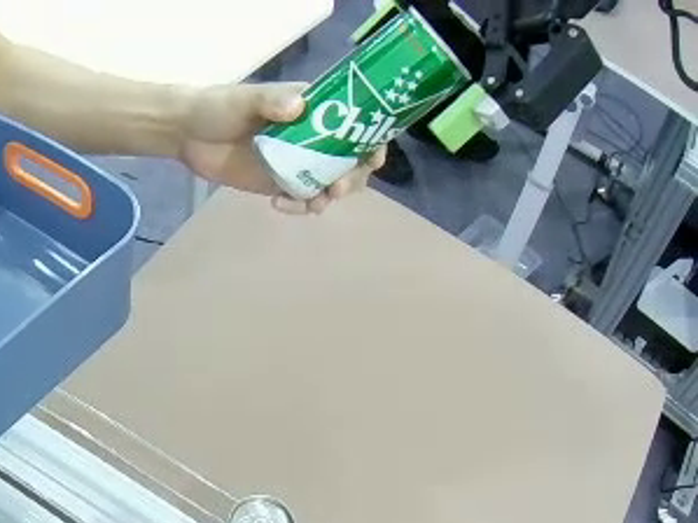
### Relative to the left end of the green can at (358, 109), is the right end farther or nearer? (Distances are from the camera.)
Nearer

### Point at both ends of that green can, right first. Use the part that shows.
(437, 36) and (278, 184)

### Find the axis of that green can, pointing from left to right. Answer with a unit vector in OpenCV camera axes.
[0.71, -0.57, -0.41]

